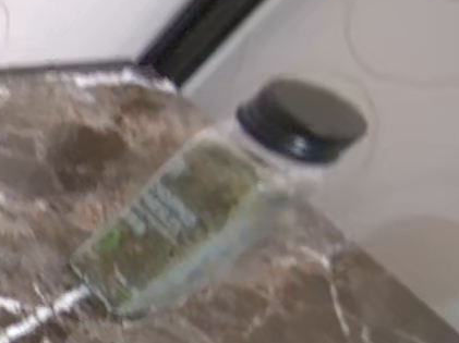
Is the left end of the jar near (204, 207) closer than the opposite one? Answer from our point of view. no
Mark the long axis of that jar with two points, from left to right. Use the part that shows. (101, 304) and (329, 90)
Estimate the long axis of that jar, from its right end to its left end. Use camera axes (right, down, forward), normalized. x=-0.59, y=0.74, z=0.33
